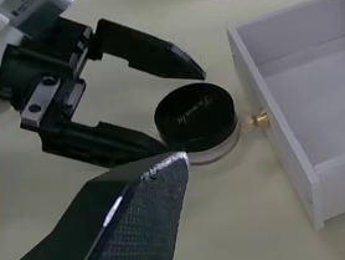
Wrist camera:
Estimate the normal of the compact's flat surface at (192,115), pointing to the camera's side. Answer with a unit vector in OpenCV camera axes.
[-0.22, -0.60, -0.77]
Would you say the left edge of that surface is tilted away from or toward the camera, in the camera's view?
Away.
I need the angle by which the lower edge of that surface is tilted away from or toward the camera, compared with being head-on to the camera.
Toward by 39 degrees.
